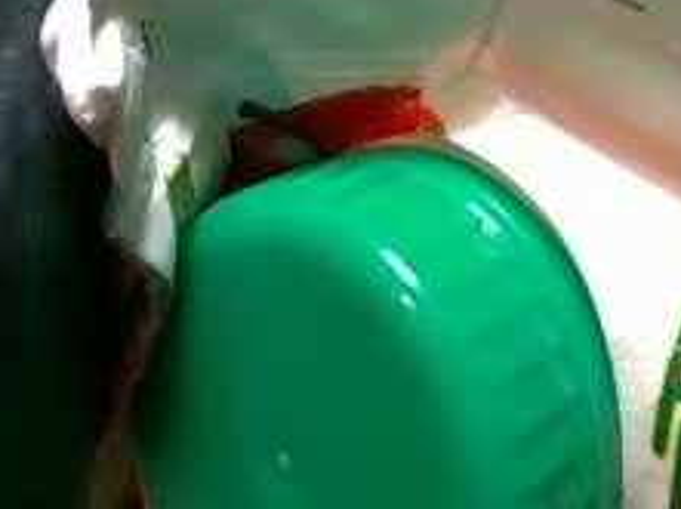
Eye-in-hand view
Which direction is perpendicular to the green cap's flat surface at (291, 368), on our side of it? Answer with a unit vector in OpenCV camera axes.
[-0.50, 0.24, -0.84]
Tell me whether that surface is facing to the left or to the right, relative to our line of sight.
Left.
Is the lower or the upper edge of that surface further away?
Lower.
